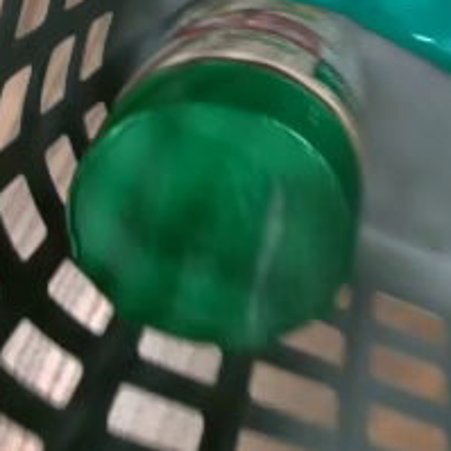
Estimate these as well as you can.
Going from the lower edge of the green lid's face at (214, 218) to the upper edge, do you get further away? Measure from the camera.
No
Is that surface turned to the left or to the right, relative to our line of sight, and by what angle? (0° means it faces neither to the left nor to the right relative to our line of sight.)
Left by 11 degrees
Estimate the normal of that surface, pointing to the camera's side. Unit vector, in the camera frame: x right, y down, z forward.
[-0.15, 0.51, -0.85]
